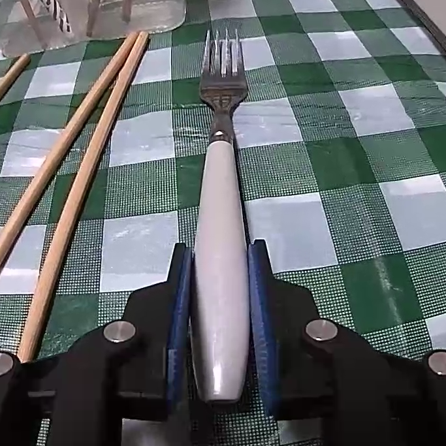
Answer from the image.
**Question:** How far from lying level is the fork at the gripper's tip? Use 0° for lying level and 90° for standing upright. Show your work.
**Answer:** Ends: lower x=221, y=401; upper x=222, y=29
Axis, upper to lower (right, down, forward): (0.00, 0.76, -0.66)
Up: (-0.07, -0.52, -0.85)
Result: 9°.

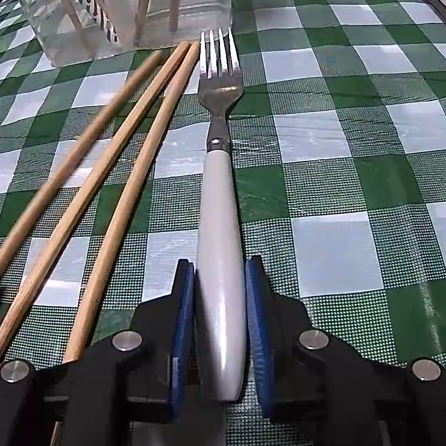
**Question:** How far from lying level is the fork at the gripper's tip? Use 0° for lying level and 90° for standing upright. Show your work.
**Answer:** Ends: lower x=220, y=401; upper x=219, y=29
Axis, upper to lower (right, down, forward): (0.01, 0.82, -0.57)
Up: (-0.14, -0.51, -0.85)
Result: 3°.

